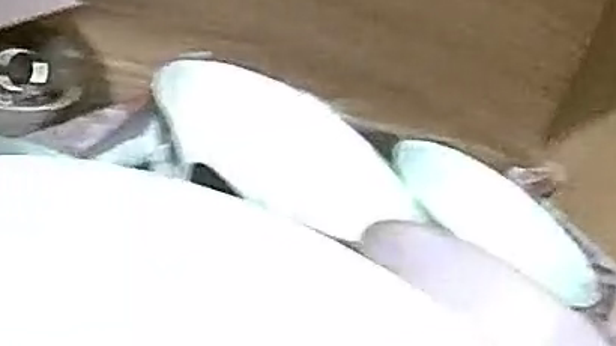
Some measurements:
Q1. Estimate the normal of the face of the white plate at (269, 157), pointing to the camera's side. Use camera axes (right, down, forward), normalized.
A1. x=0.53, y=-0.78, z=-0.35

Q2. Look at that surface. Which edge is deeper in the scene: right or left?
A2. right

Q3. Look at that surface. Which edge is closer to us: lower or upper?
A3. lower

